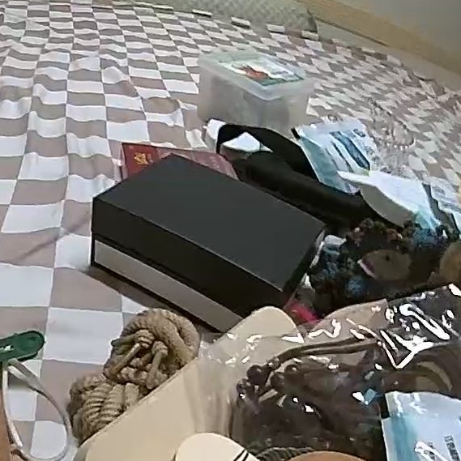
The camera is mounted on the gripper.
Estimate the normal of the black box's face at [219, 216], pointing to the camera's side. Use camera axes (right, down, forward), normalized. (0.24, -0.82, -0.52)
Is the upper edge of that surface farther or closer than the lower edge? farther
